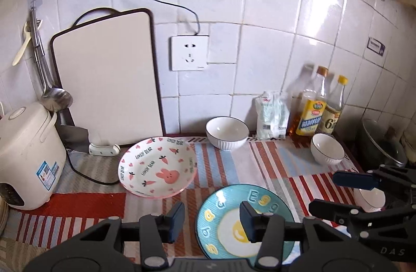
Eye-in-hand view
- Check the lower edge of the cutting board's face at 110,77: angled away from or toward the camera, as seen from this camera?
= away from the camera
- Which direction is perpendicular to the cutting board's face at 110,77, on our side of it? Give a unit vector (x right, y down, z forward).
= (0.14, 0.55, -0.82)
